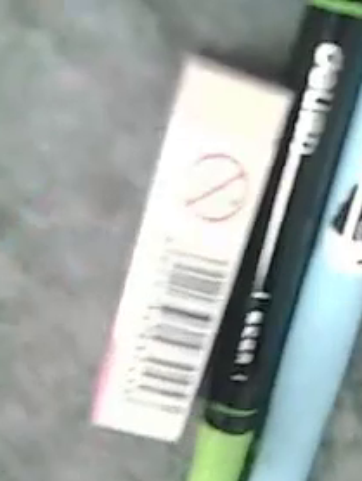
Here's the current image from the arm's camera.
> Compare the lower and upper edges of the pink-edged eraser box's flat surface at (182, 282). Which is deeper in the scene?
lower
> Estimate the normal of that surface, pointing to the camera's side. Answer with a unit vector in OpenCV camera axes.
(0.00, 0.24, -0.97)
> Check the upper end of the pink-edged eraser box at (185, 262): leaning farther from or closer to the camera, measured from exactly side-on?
closer
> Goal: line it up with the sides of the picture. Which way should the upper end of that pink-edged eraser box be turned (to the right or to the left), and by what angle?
turn it left by 16°
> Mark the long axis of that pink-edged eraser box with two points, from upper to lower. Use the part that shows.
(240, 70) and (134, 436)
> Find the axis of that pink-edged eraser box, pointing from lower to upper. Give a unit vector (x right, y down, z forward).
(0.27, -0.93, -0.23)
